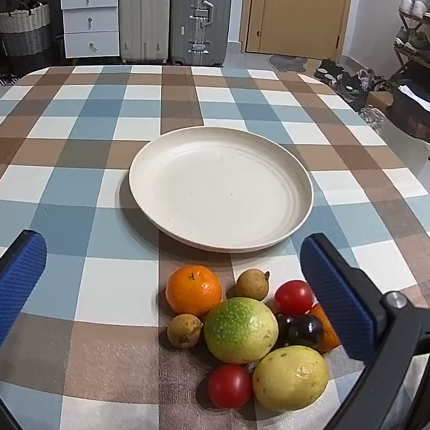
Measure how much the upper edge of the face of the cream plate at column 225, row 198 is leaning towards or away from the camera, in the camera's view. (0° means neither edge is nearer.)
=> Away by 45°.
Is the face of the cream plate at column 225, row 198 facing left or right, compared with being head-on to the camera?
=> Right.
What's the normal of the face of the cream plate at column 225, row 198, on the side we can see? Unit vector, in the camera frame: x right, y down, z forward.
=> [0.14, -0.66, -0.74]
